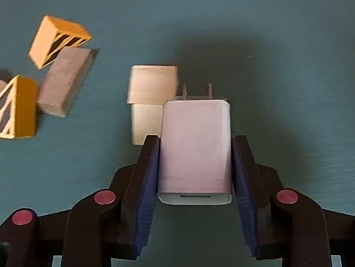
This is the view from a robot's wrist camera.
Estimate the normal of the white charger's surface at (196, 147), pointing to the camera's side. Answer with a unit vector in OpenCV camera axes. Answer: [-0.10, -0.34, -0.94]
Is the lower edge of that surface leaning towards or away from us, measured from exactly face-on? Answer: Towards us.
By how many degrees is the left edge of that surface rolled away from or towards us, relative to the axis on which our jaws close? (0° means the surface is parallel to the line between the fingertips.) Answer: 3 degrees away from us.
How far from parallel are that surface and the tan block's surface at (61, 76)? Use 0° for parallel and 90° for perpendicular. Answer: 10 degrees.
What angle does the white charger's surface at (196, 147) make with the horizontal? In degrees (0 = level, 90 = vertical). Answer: 10 degrees.
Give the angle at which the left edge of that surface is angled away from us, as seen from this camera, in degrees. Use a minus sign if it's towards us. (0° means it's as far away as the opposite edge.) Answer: 2
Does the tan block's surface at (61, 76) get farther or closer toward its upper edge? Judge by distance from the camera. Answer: Farther.
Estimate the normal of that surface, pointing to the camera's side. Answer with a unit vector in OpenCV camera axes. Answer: [0.00, -0.48, -0.88]
